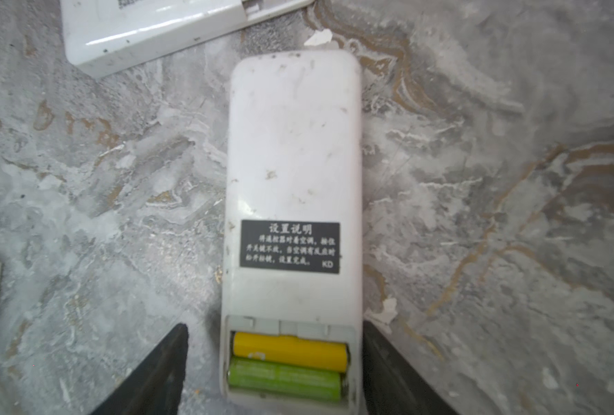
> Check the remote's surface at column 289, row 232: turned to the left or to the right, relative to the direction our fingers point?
Left
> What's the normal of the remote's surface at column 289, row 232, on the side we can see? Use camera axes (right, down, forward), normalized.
[-0.02, -0.05, -1.00]
